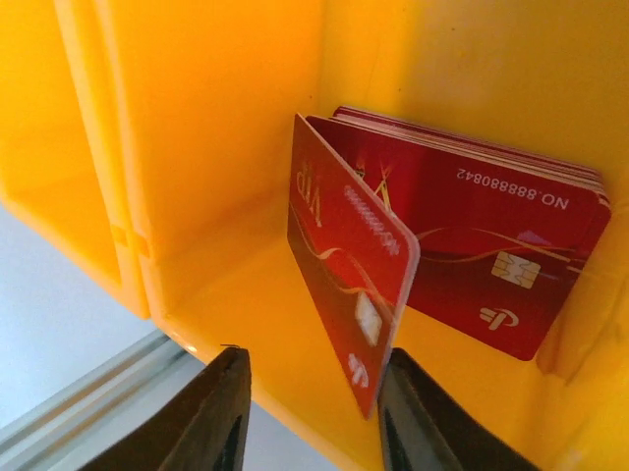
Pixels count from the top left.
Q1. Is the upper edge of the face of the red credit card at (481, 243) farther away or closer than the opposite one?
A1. closer

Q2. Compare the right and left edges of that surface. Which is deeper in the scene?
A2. the left edge

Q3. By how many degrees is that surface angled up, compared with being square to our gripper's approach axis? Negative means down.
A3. -1

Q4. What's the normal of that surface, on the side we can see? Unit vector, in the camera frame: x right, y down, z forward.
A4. [-0.57, 0.38, -0.73]

